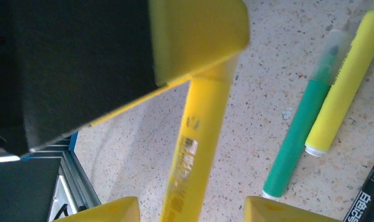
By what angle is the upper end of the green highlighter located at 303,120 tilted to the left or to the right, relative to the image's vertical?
right by 23 degrees
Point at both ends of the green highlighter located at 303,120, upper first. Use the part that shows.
341,31 and 269,199
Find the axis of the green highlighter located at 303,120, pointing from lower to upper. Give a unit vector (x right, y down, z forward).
(0.30, -0.94, -0.17)
